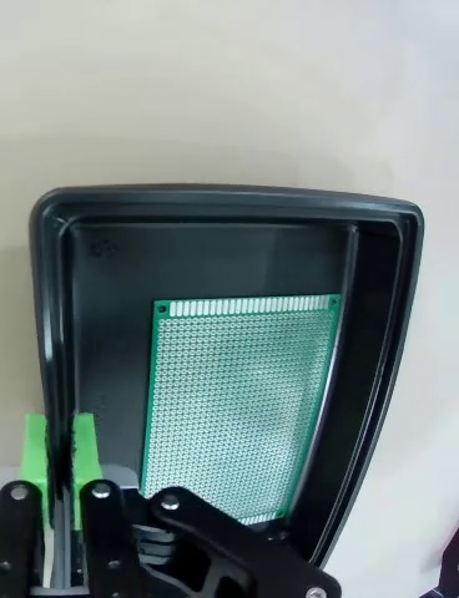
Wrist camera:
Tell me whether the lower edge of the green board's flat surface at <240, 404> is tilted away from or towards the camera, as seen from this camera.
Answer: away
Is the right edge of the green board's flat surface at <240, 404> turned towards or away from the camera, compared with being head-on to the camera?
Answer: away
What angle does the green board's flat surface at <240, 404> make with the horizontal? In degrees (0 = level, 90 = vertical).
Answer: 0 degrees
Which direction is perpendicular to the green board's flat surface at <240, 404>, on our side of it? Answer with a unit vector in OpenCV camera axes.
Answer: (0.40, 0.30, -0.87)
